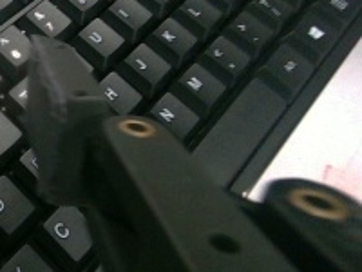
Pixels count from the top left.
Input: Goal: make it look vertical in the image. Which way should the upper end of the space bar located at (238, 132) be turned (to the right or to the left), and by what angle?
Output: Turn it to the left by 36°
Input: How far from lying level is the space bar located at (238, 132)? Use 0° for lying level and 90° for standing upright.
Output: 2°
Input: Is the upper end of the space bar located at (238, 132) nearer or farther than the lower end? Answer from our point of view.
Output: Farther
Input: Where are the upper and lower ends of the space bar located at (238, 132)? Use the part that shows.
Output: (271, 85) and (206, 177)
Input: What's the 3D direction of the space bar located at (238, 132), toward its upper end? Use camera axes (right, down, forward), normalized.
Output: [0.48, -0.67, 0.57]
